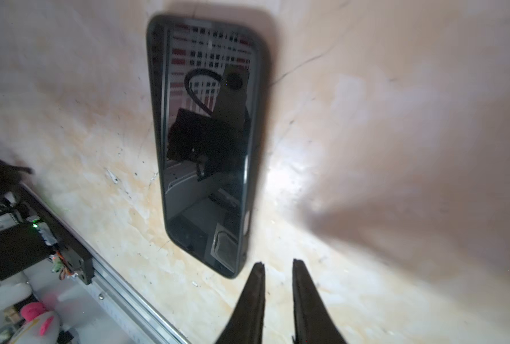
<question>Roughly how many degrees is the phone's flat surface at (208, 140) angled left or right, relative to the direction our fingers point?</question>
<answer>24° left</answer>
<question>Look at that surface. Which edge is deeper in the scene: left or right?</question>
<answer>the left edge</answer>
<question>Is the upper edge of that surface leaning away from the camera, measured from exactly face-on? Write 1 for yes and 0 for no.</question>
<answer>0</answer>
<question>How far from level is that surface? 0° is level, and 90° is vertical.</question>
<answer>1°</answer>
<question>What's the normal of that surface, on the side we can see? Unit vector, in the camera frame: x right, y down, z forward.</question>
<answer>[-0.50, 0.36, -0.79]</answer>
